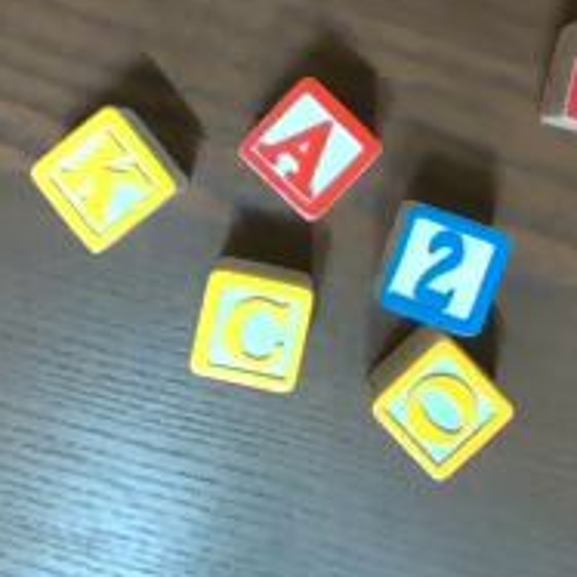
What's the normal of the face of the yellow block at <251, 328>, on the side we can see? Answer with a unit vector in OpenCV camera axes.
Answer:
(-0.02, 0.17, -0.99)
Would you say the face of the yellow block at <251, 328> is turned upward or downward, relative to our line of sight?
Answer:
down
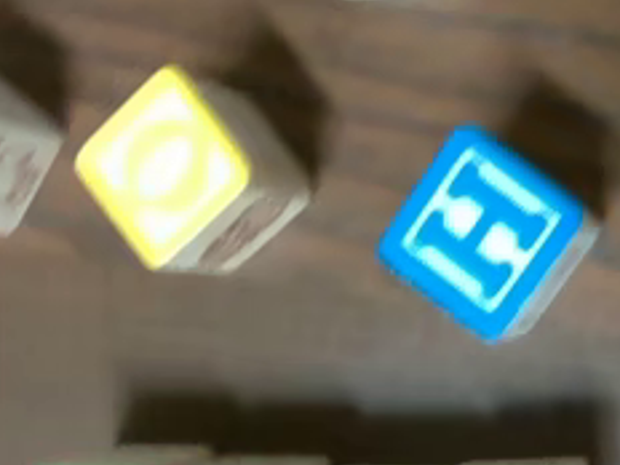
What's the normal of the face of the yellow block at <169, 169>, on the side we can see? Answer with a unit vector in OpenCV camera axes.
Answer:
(-0.42, -0.07, -0.90)
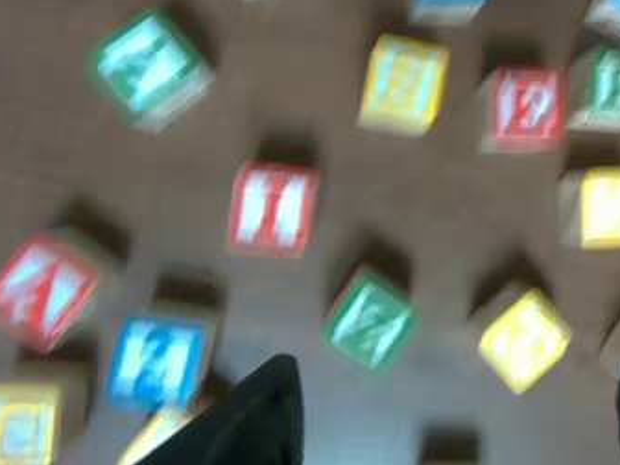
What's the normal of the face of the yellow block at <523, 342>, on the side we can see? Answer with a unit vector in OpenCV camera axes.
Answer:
(-0.06, 0.09, -0.99)
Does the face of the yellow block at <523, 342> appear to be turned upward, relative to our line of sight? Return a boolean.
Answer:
false
